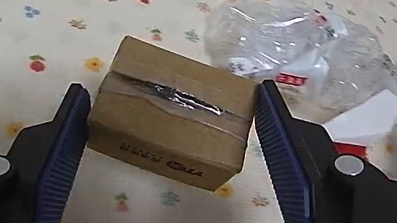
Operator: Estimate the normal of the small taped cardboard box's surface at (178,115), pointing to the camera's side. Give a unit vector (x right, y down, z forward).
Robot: (0.27, -0.27, -0.92)
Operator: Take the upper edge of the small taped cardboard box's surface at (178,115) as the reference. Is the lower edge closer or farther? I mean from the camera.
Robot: closer
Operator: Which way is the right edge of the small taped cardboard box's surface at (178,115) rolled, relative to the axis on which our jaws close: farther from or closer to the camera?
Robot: farther
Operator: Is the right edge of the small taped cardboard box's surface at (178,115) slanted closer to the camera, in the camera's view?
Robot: no
